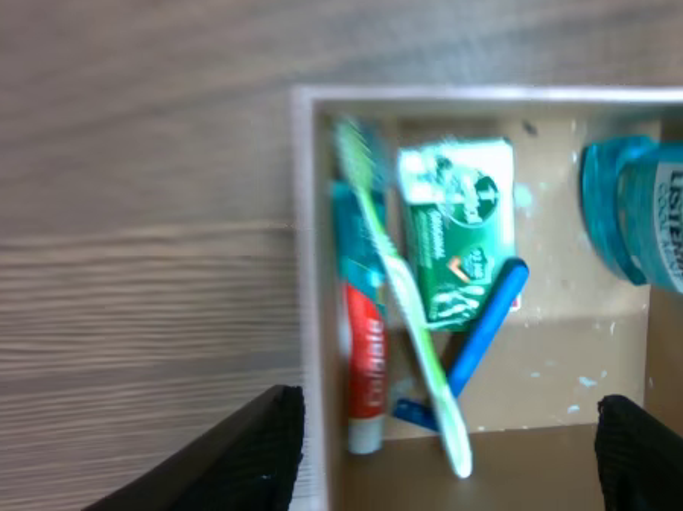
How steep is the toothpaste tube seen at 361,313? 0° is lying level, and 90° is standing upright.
4°.

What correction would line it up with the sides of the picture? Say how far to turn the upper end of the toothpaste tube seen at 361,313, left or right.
Turn it 4° right.

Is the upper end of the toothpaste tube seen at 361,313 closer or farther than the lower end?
Closer.

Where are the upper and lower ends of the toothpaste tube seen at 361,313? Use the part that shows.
352,182 and 371,453

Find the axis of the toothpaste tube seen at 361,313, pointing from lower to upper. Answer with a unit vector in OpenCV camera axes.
(-0.08, -0.96, -0.27)

